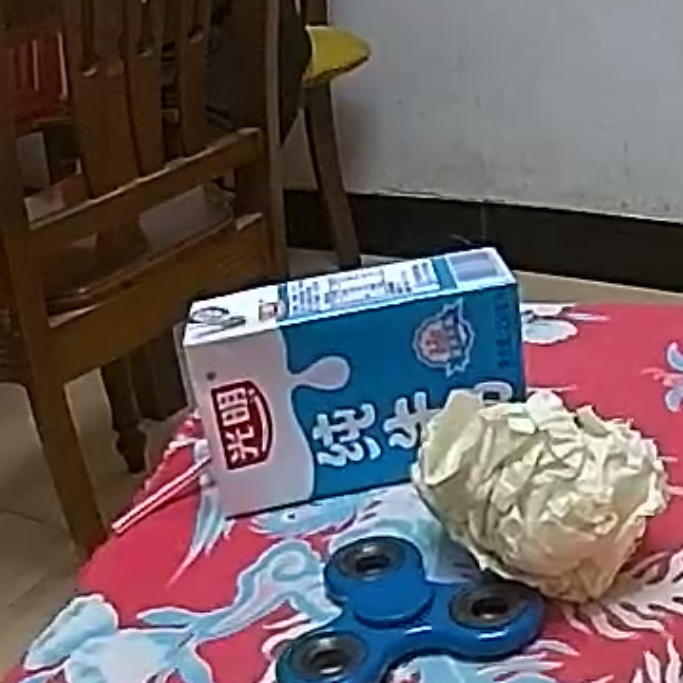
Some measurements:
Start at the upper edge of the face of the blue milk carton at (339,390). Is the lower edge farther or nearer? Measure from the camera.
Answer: farther
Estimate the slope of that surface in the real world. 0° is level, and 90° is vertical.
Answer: 88°
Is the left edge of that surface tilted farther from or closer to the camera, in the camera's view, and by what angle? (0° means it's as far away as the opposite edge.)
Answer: closer to the camera by 4°
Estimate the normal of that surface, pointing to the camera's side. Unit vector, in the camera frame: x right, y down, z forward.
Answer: [0.06, 0.34, -0.94]
